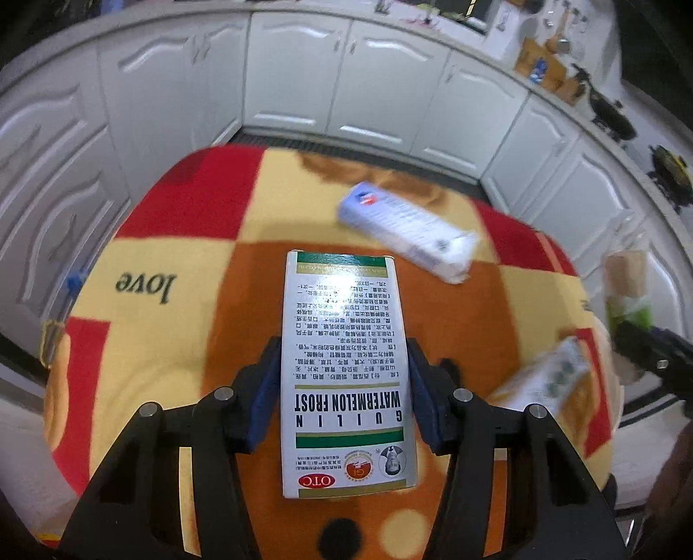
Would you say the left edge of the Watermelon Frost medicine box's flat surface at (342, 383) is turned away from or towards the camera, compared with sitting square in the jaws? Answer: towards the camera
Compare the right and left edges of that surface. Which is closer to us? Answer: the left edge
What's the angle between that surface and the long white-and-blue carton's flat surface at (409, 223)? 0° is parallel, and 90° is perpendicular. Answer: 2 degrees
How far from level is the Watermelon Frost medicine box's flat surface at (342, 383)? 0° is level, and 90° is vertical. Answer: 5 degrees
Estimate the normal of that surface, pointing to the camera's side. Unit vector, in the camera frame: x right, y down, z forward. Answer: (0.18, -0.47, -0.86)
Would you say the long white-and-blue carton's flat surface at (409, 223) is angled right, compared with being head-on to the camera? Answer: yes
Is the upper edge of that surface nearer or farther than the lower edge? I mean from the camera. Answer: farther
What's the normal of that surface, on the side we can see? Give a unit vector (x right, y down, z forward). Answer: (0.19, -0.50, -0.84)
